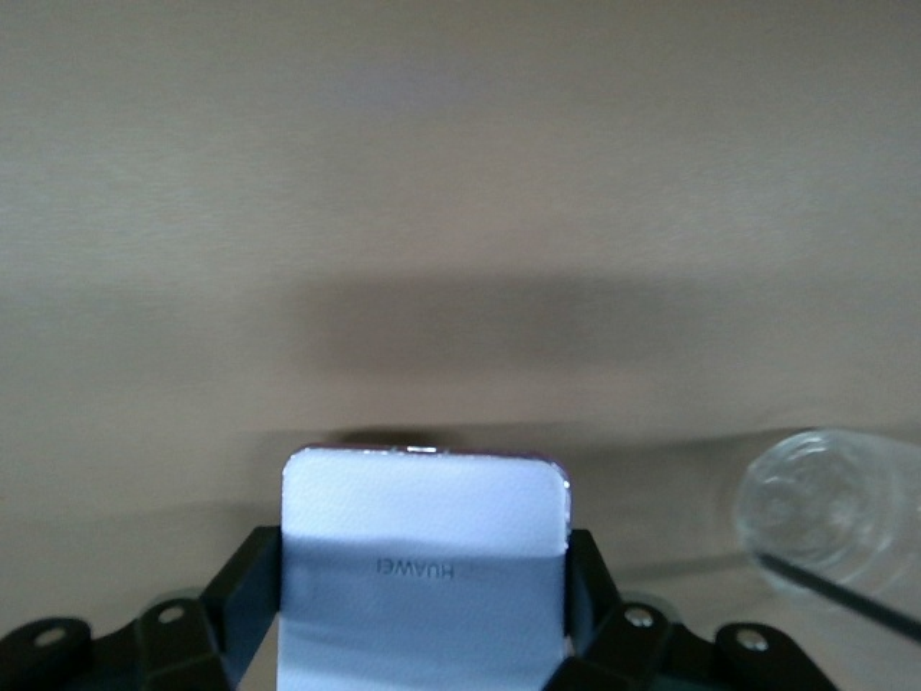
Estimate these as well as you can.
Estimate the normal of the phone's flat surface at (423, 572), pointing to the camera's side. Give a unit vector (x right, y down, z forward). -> (-0.09, -0.07, -0.99)
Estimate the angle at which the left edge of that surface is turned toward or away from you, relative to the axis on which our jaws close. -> away by 5°
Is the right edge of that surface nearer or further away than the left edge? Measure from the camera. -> nearer
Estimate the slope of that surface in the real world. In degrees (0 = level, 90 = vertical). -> 18°
